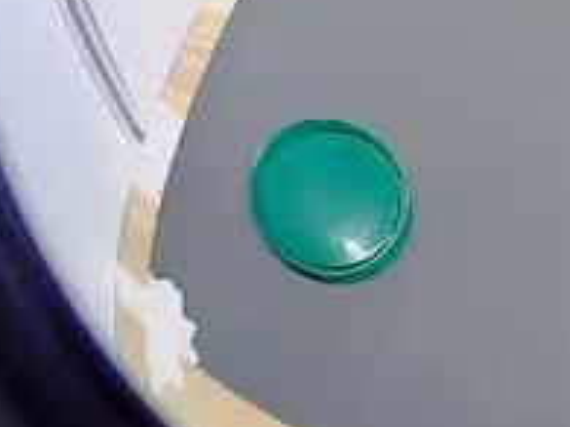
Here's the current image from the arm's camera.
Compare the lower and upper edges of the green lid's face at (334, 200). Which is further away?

Upper

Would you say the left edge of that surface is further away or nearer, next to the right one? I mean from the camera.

Further away

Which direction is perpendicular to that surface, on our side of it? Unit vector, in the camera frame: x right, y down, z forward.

[-0.37, -0.51, -0.77]

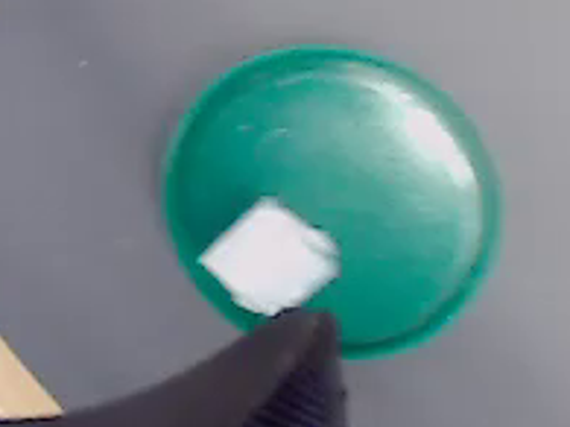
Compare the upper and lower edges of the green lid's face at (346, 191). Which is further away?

Lower

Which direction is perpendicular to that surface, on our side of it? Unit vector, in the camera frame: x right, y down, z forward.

[-0.16, 0.19, -0.97]

